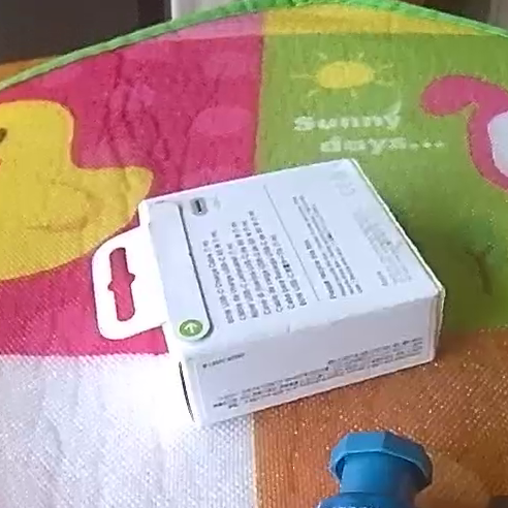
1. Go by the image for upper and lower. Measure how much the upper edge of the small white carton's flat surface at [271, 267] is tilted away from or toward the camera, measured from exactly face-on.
51 deg away.
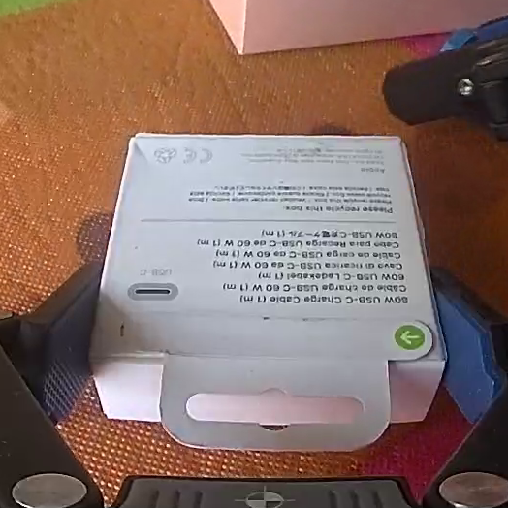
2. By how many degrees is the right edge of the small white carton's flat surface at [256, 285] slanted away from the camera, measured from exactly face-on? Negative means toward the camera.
-3
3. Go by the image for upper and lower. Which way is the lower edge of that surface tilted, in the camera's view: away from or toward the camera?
Toward.
